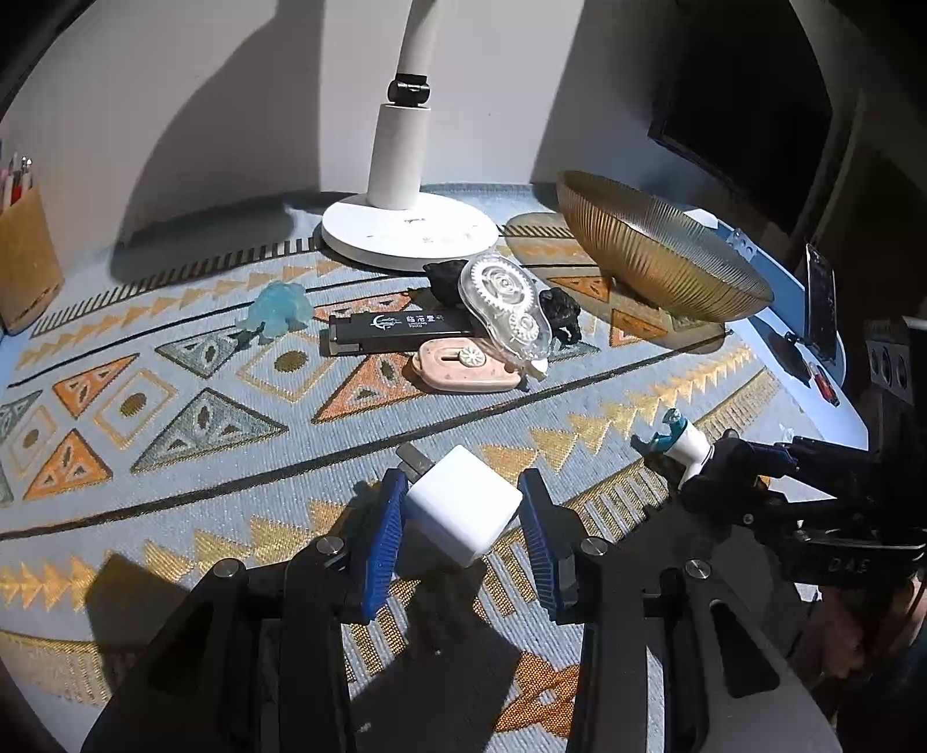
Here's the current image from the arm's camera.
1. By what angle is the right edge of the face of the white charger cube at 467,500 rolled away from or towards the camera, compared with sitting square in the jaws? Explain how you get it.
Normal (right, down, forward): (0.17, -0.60, -0.78)
Line between the fingertips: (1.00, 0.01, 0.02)
Result: 9 degrees away from the camera
